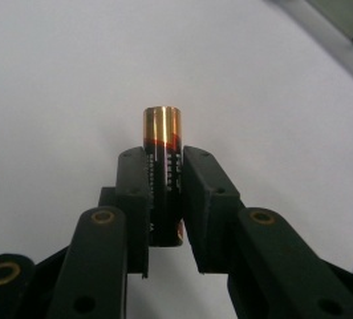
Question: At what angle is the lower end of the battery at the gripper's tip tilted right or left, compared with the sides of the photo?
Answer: Right by 3°.

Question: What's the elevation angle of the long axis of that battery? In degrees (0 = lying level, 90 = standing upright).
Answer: 8°.

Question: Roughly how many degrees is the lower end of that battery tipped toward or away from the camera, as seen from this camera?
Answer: Toward by 6°.

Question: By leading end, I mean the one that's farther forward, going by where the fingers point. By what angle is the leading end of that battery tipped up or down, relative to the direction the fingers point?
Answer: Up by 63°.

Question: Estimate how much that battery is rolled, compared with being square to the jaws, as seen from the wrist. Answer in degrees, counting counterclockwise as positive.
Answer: 2

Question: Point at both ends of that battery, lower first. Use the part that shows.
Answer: (167, 246) and (161, 107)

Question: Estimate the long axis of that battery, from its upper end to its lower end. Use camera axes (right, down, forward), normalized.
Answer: (0.05, 0.99, -0.15)

